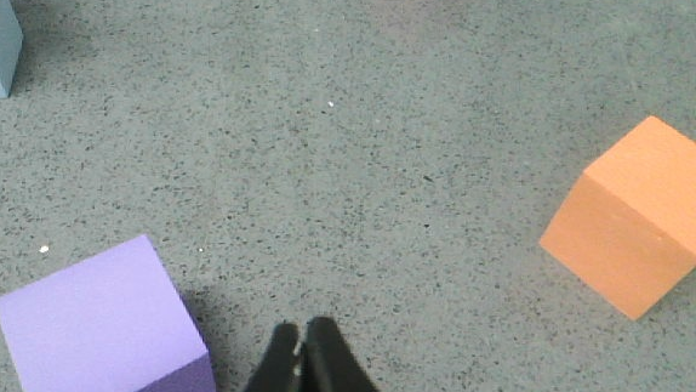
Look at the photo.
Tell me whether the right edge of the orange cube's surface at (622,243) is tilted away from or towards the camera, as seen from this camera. towards
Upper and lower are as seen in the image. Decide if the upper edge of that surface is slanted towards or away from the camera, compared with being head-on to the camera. towards
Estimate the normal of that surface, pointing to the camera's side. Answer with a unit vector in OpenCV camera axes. [-0.73, 0.48, -0.48]
